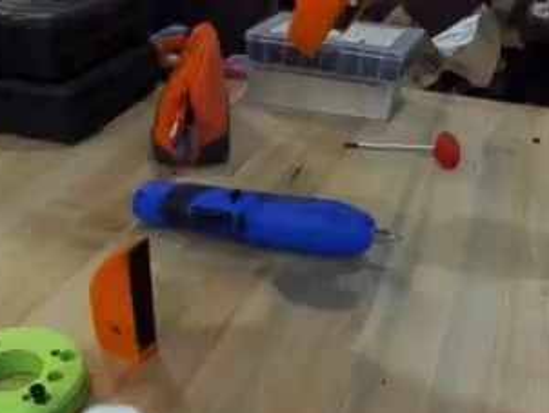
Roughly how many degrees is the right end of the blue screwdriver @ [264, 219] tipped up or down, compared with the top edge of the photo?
down by 10 degrees
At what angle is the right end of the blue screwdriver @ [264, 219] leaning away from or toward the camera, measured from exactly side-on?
toward the camera by 15 degrees
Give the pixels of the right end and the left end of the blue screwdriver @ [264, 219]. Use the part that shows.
[394, 242] and [134, 195]
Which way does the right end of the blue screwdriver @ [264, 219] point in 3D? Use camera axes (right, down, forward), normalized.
x=0.95, y=0.17, z=-0.25
